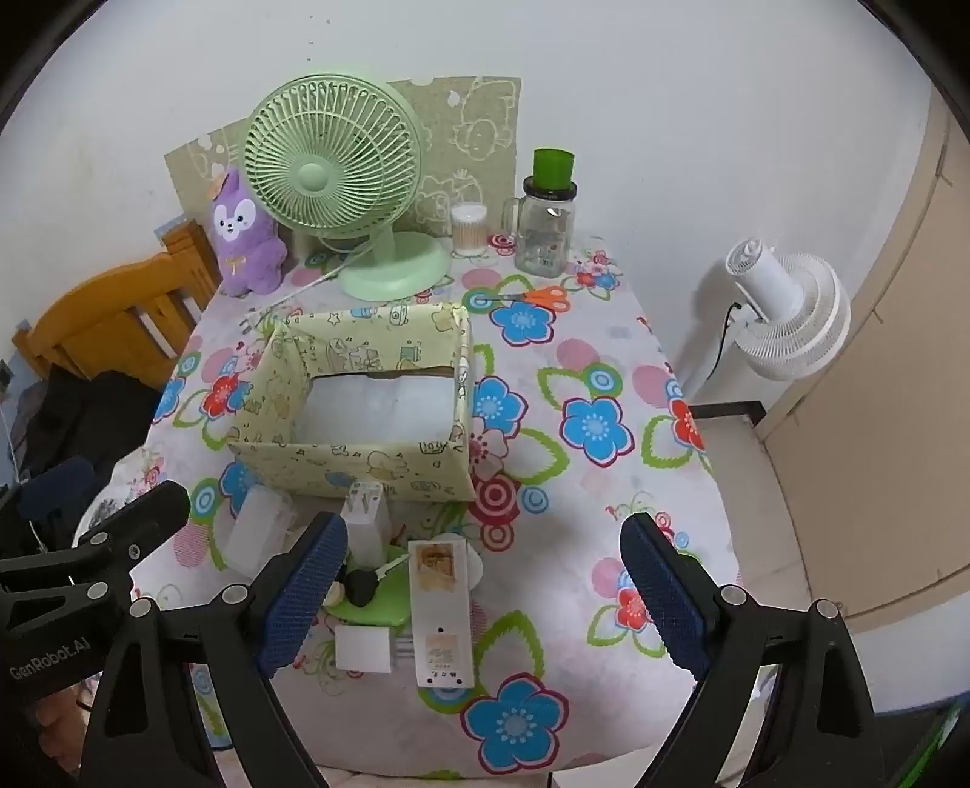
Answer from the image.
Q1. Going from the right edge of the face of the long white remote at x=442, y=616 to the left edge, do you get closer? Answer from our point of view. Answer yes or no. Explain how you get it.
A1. Normal (right, down, forward): [-0.08, -0.37, -0.93]
Result: no

